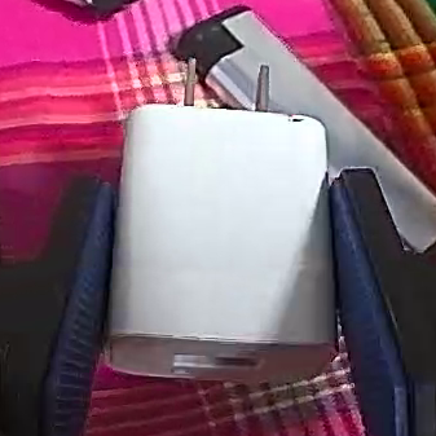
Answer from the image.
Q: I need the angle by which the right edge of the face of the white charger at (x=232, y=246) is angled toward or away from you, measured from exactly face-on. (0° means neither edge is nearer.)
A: 10° away from me
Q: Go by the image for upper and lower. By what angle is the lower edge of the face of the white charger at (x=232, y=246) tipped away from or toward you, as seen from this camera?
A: 24° toward me
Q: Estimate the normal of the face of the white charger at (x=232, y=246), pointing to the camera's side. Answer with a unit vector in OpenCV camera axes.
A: [0.14, -0.43, -0.89]
